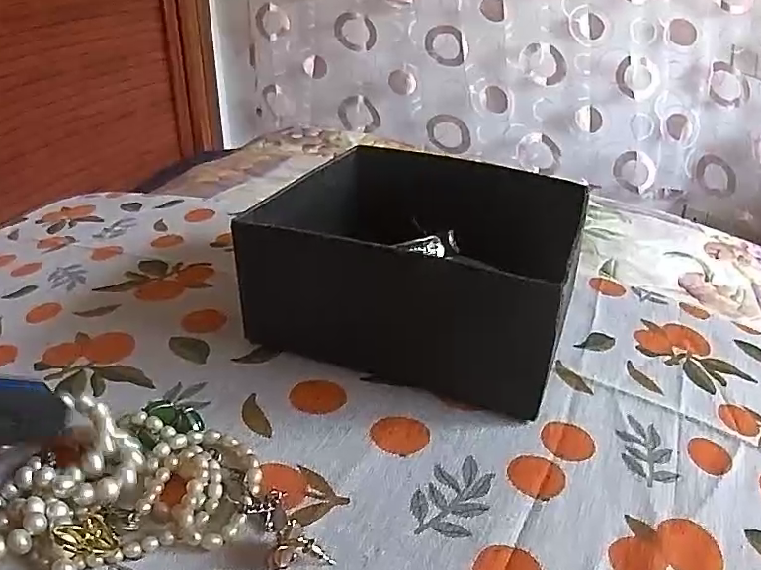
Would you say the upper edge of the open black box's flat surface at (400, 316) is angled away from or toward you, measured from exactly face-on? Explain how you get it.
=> Normal (right, down, forward): (-0.38, 0.43, -0.82)
Result: toward
